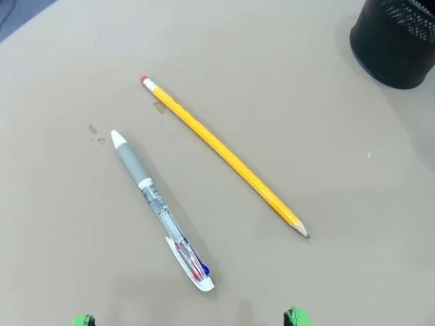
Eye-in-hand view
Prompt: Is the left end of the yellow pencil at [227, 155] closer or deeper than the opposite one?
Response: Deeper.

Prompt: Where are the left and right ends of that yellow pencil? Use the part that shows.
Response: [141, 78] and [309, 236]

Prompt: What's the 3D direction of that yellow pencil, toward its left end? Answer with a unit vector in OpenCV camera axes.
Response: x=-0.70, y=-0.68, z=0.23

